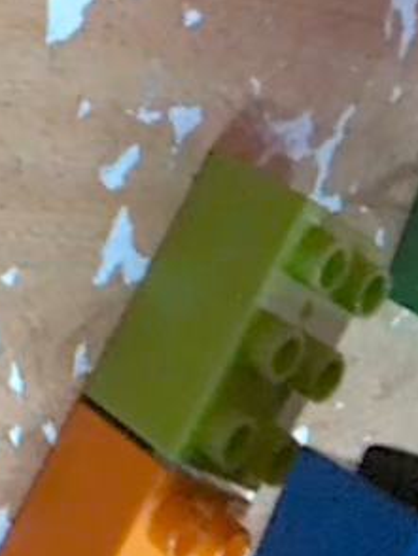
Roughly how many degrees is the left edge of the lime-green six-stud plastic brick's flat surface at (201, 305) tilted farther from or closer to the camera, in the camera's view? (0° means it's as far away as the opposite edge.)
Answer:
23 degrees farther from the camera
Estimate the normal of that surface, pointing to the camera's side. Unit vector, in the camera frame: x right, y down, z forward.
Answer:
(-0.37, -0.22, -0.90)
